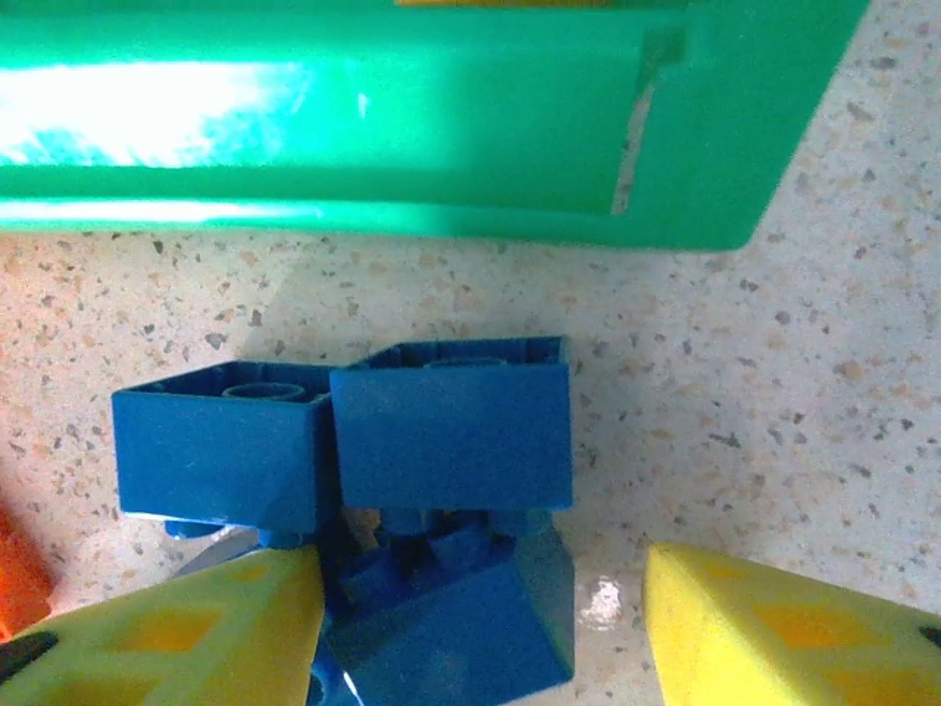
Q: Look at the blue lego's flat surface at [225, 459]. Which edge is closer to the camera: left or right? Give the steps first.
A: Normal (right, down, forward): [-0.16, 0.15, -0.98]
Result: right
